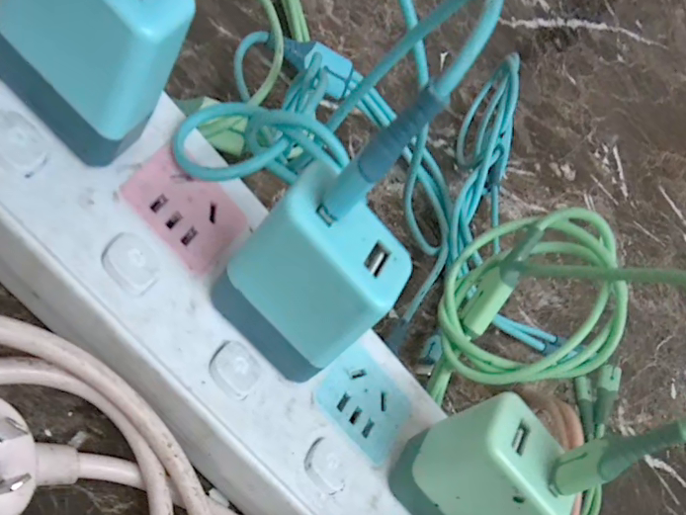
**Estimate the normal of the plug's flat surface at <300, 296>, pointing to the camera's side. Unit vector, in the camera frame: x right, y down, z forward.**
(-0.37, 0.49, -0.79)

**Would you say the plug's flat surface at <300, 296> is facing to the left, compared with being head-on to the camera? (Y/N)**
Y

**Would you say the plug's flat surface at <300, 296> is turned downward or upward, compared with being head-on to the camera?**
down

